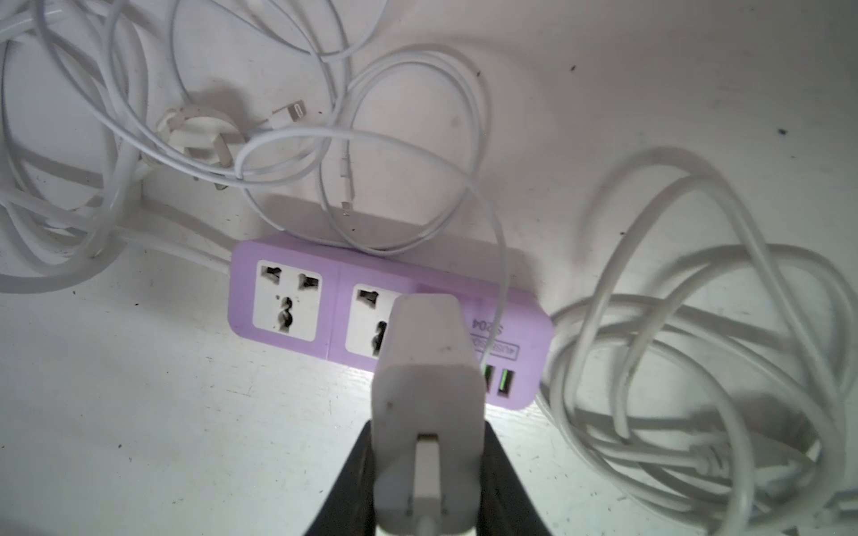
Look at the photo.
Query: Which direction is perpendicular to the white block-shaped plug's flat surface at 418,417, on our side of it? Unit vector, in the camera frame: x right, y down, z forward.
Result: [0.00, 0.19, -0.98]
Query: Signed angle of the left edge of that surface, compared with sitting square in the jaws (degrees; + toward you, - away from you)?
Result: -1
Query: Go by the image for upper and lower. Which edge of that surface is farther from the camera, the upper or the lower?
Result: Lower
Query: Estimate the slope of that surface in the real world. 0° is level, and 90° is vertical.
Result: 6 degrees
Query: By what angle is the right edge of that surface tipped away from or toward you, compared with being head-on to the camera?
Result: Toward by 2 degrees
